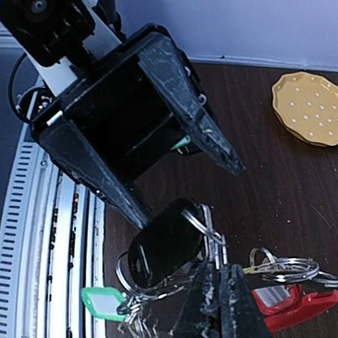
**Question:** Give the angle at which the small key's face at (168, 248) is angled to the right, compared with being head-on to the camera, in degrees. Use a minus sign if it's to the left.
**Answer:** -45

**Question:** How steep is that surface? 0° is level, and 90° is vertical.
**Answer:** 51°

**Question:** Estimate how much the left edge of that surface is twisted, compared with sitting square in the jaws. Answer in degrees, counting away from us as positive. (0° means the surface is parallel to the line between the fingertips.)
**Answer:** 36

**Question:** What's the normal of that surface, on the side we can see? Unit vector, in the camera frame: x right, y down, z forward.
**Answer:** x=-0.70, y=-0.18, z=-0.69

